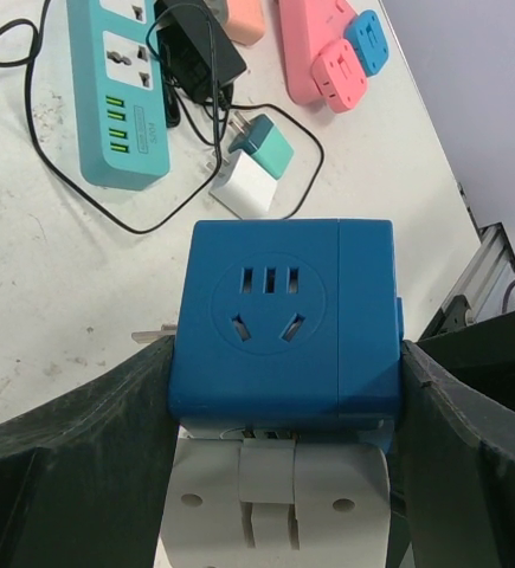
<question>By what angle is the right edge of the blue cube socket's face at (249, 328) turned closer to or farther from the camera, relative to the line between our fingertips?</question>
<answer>2° closer to the camera</answer>
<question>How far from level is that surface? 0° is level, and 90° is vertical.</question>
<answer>50°</answer>
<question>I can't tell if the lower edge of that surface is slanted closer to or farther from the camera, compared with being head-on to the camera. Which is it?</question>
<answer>Closer to the camera</answer>
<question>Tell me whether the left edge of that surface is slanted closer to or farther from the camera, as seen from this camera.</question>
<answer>Farther from the camera</answer>
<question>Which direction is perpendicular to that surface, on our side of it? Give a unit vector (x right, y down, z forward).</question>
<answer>[-0.12, -0.49, -0.86]</answer>
